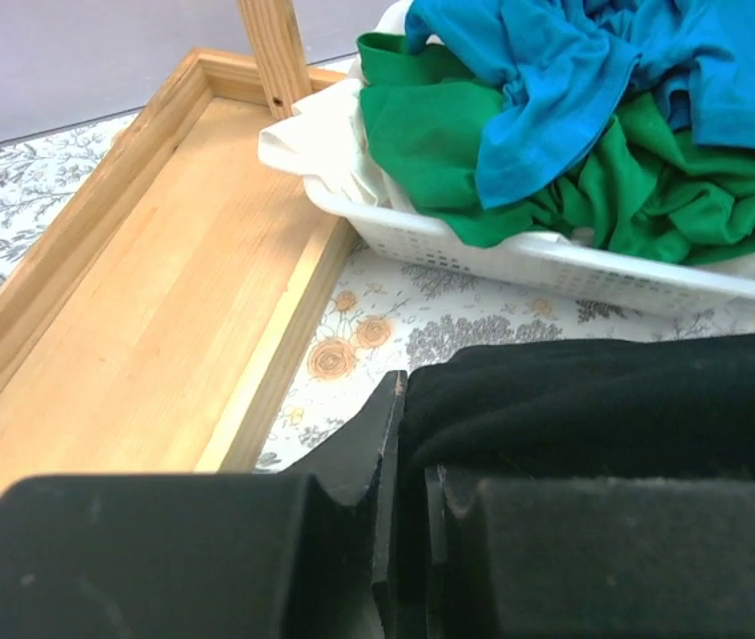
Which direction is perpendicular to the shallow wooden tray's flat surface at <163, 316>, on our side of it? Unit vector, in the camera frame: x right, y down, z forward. x=-0.10, y=-0.48, z=-0.87
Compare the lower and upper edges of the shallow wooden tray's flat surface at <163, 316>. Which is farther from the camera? upper
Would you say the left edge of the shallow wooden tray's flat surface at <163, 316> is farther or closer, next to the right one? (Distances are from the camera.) farther
